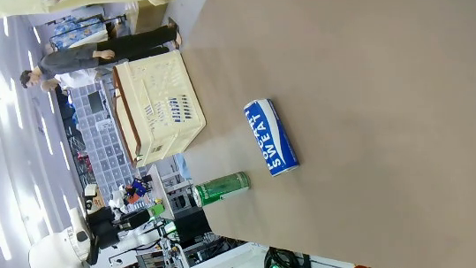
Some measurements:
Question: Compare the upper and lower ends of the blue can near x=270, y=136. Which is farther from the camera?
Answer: The upper end

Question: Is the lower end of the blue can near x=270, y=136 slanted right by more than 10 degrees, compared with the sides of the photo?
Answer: Yes

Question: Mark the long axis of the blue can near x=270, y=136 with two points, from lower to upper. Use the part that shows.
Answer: x=285, y=171 and x=255, y=100

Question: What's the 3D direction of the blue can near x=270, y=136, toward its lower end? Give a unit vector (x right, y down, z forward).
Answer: [0.36, 0.91, -0.22]

